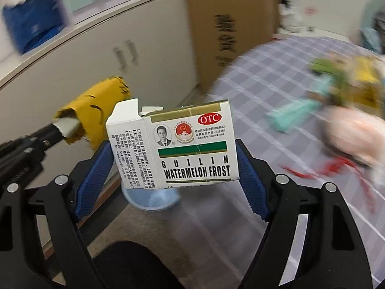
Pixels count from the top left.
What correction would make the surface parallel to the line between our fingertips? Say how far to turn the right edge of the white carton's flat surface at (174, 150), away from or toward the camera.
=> turn it 13° away from the camera
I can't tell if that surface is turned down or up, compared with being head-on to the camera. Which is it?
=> down
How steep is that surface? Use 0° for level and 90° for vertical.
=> 56°
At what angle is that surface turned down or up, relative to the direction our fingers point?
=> 10° up
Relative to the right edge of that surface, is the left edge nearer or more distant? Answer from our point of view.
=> more distant
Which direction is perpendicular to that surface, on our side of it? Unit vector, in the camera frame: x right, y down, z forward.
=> x=-0.12, y=0.34, z=-0.93
